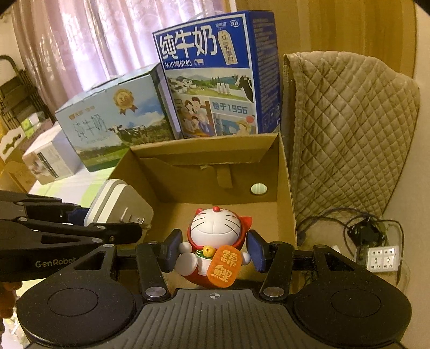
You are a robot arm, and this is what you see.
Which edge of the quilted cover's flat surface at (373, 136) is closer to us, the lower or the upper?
Upper.
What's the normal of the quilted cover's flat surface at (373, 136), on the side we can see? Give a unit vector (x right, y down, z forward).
(-0.07, 0.56, -0.83)
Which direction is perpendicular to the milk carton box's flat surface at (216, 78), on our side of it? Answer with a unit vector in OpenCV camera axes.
(-0.60, 0.61, -0.52)
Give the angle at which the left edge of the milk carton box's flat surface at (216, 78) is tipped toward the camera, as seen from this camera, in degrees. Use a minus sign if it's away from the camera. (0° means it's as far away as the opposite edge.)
-39
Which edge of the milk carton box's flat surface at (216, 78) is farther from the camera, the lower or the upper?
Lower.
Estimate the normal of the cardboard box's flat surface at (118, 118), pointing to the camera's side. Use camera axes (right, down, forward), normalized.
(0.03, 0.68, -0.73)
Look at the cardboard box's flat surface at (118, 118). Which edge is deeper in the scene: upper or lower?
Lower.
